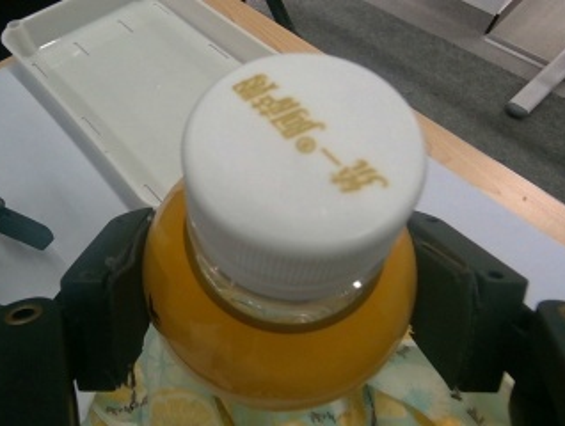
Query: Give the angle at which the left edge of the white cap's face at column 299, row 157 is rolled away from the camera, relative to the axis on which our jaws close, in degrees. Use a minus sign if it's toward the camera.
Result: 1
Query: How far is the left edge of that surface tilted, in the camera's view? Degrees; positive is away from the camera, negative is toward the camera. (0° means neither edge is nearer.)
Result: -8
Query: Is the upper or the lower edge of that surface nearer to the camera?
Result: the lower edge
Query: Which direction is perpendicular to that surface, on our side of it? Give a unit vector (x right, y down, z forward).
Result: x=0.08, y=-0.46, z=-0.89
